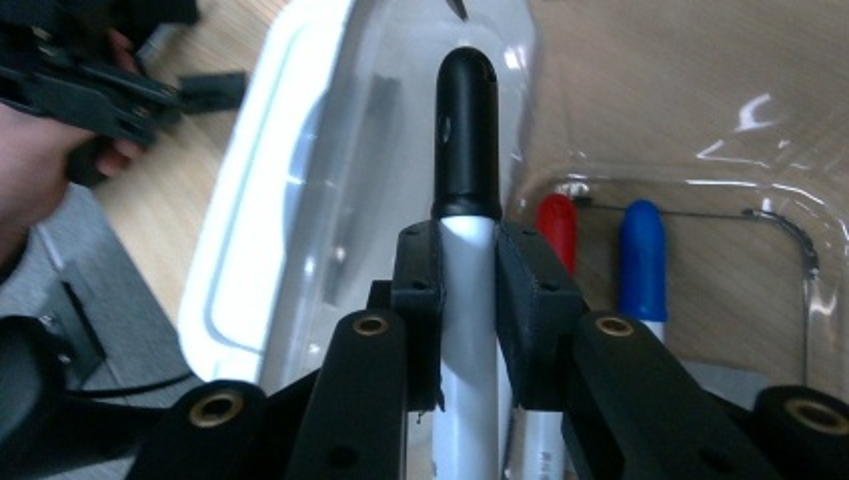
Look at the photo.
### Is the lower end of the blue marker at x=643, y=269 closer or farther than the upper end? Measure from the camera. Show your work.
Ends: lower x=648, y=340; upper x=638, y=200
Axis, upper to lower (right, down, forward): (-0.06, 0.97, -0.25)
Result: closer

